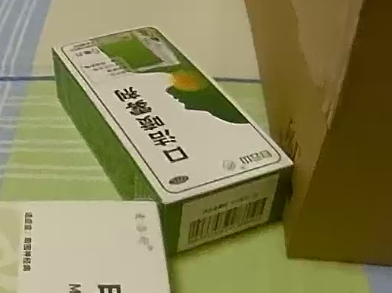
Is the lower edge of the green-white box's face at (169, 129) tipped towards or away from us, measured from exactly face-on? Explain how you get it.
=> Normal (right, down, forward): (0.10, -0.76, -0.64)
Result: towards
